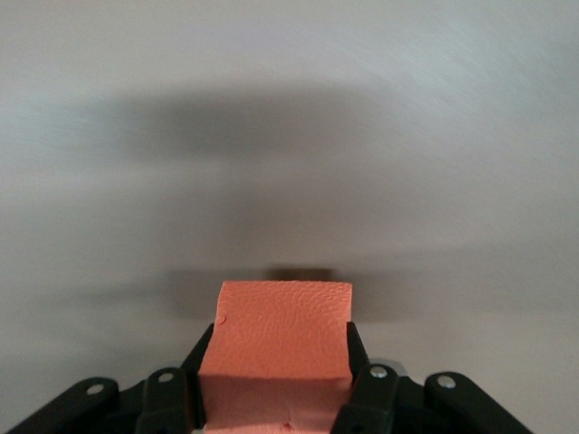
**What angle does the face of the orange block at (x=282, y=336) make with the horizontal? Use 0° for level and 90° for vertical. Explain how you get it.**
Normal (right, down, forward): (-0.03, -0.81, -0.58)
Up: (-0.12, 0.29, -0.95)
Result: 71°

